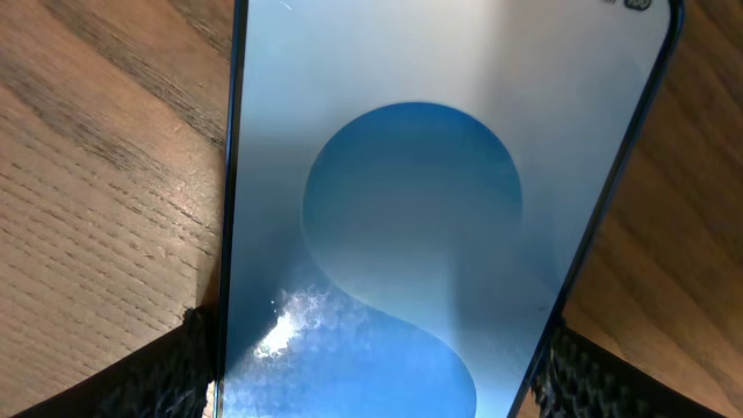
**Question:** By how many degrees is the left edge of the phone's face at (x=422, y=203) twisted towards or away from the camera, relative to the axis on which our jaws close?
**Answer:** 0°

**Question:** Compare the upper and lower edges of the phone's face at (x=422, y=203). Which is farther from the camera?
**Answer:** lower

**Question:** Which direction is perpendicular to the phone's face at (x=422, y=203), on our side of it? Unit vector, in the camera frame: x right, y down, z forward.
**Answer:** (-0.01, 0.31, -0.95)

